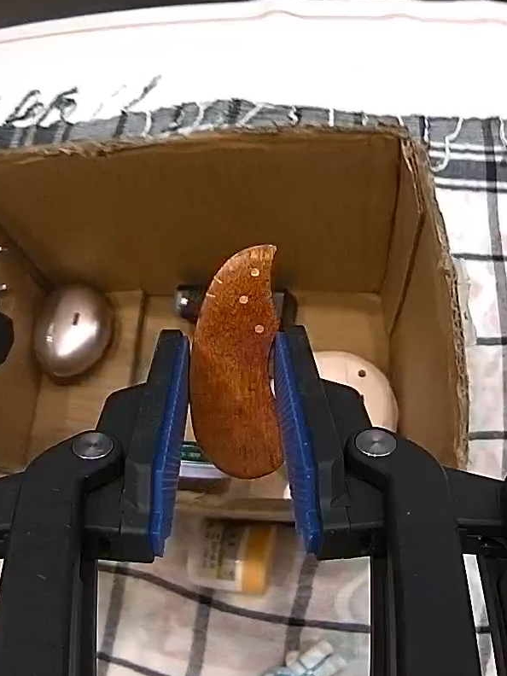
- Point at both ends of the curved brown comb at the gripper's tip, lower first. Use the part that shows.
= (234, 480) and (237, 244)
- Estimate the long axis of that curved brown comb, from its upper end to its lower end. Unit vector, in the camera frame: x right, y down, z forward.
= x=-0.01, y=0.99, z=0.14
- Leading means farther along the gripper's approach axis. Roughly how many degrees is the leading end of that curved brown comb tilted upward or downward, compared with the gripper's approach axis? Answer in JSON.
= {"direction": "up", "degrees": 69}
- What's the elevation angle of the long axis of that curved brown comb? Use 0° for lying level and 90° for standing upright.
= 29 degrees
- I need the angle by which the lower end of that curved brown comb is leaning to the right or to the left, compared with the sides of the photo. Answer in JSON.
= {"direction": "left", "degrees": 1}
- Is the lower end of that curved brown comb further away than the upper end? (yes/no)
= Yes
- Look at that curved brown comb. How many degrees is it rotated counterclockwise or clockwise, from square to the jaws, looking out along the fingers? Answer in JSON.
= {"direction": "CW", "degrees": 1}
